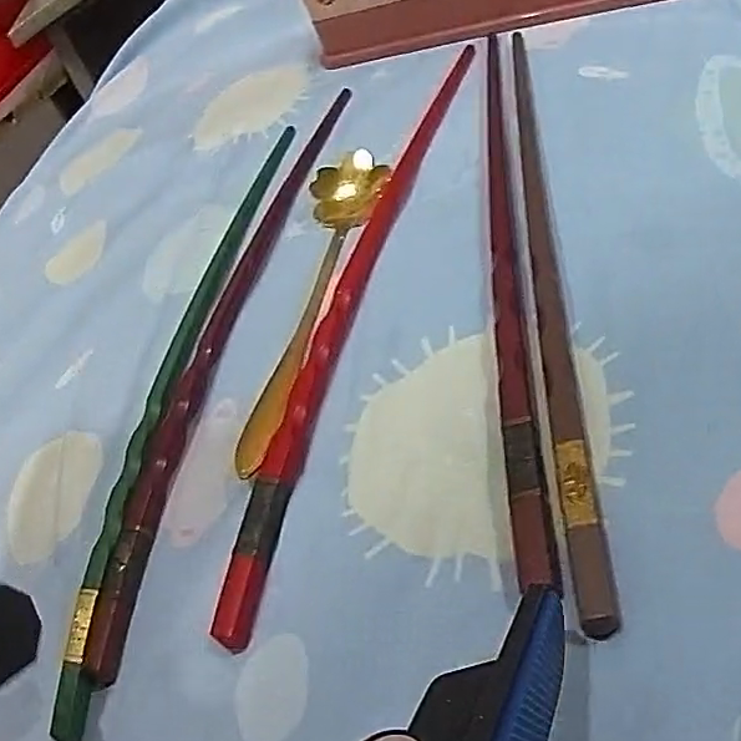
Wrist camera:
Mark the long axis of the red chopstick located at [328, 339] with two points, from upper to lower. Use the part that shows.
[472, 45] and [226, 649]
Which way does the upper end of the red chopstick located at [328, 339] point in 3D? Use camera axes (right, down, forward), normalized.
(0.28, -0.78, 0.57)
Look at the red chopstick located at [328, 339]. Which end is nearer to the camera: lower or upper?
Lower.
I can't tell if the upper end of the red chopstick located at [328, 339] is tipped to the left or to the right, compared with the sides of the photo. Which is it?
Right.
